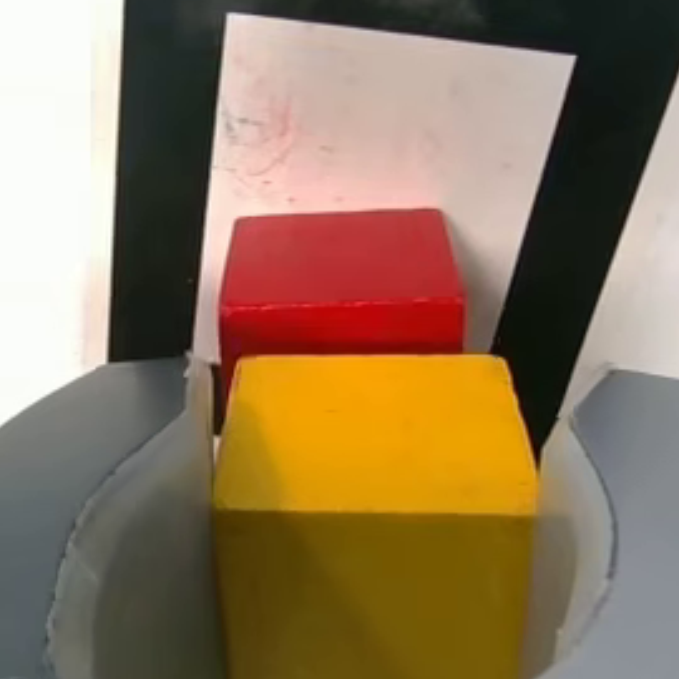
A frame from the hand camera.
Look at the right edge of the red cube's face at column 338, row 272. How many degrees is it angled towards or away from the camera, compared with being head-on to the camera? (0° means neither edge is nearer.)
towards by 4°
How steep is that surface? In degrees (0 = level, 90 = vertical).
88°
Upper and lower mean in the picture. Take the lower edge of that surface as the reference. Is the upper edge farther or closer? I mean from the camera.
farther
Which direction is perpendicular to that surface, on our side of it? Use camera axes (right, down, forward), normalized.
(-0.02, -0.87, -0.49)
